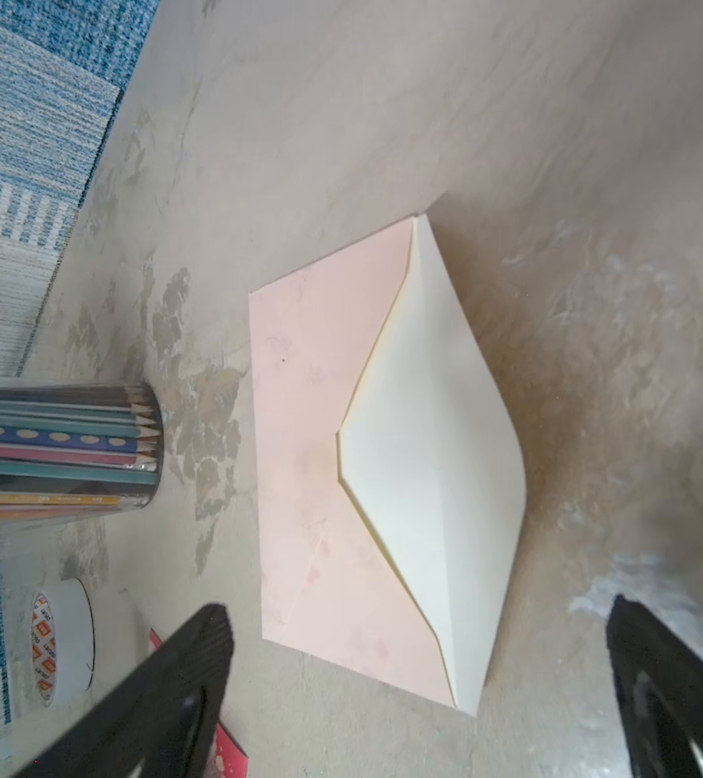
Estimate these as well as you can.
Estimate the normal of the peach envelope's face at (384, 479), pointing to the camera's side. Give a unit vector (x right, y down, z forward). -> x=-0.72, y=-0.01, z=-0.69
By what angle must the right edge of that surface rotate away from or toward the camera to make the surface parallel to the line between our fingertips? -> turn it away from the camera by 38°
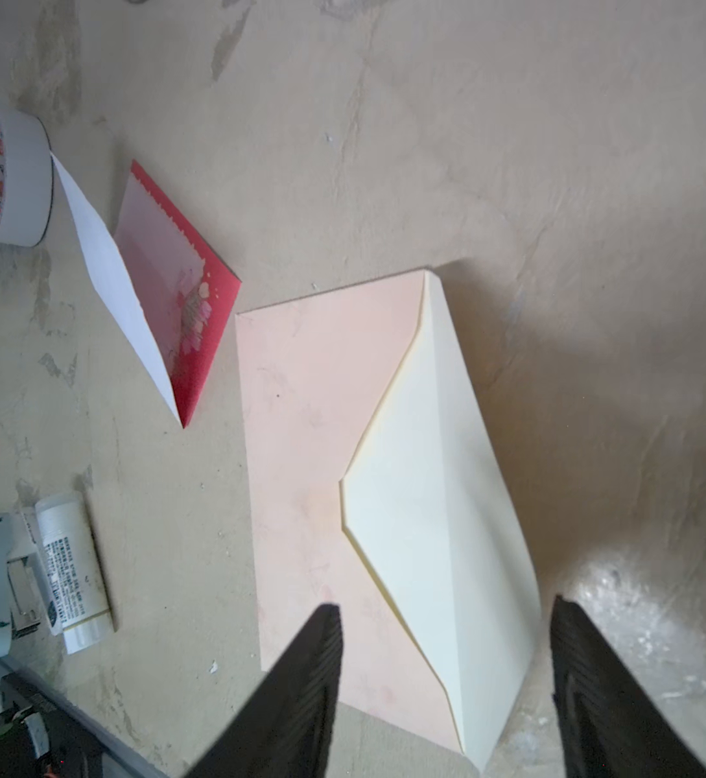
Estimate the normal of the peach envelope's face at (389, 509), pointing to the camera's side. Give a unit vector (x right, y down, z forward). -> x=-0.68, y=0.07, z=-0.73
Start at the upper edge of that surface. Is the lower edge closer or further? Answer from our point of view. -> further
